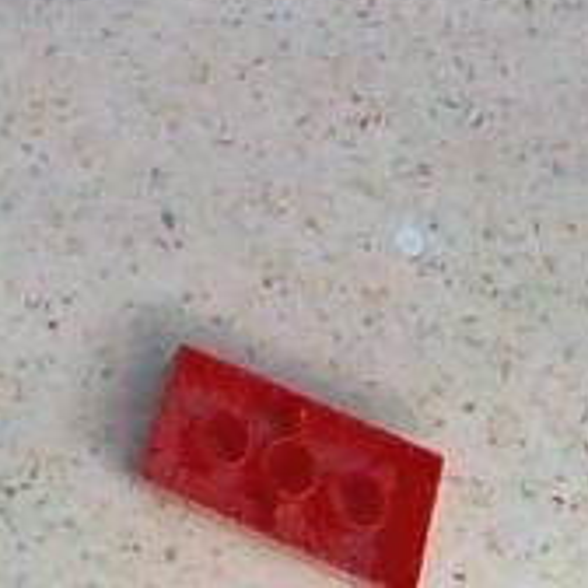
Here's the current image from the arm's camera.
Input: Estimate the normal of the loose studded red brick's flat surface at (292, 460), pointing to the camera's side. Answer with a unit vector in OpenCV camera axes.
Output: x=0.18, y=-0.11, z=-0.98
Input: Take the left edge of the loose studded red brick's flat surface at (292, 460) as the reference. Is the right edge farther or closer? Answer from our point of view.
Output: farther
